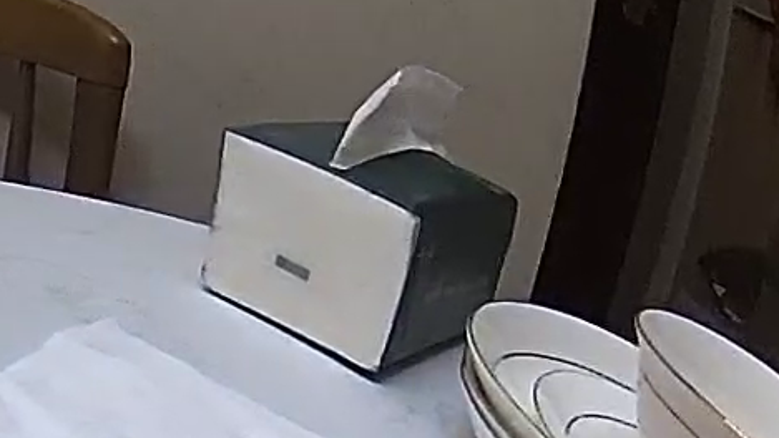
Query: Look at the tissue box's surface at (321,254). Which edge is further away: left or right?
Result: Left
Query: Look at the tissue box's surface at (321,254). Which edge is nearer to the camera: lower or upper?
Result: Upper
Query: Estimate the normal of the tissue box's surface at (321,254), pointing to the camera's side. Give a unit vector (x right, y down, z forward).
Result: [-0.37, 0.12, -0.92]
